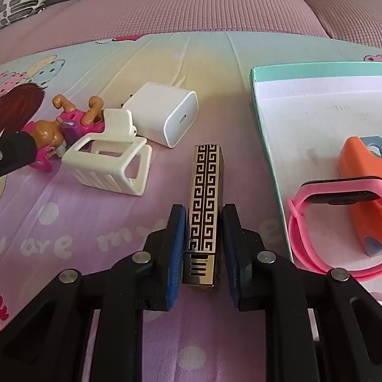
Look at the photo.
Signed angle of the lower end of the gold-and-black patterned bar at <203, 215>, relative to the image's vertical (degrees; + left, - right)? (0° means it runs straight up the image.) 5
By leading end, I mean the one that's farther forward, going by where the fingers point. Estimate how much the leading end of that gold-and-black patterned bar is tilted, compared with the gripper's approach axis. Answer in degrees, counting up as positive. 36
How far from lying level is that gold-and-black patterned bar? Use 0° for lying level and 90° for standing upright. 1°
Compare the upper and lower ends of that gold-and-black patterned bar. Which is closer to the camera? the lower end
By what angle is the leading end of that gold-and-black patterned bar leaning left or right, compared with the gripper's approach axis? right by 6°
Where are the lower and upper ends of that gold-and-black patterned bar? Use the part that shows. <197, 286> and <209, 144>
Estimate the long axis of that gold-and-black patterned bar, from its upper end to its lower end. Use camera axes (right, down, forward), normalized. [-0.10, 0.87, -0.48]
